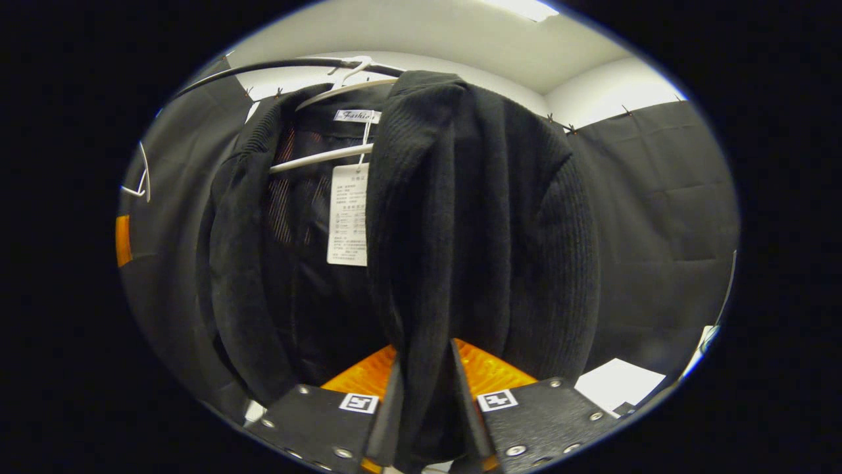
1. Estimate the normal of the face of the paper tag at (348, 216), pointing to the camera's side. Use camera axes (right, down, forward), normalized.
x=-0.06, y=-0.02, z=-1.00
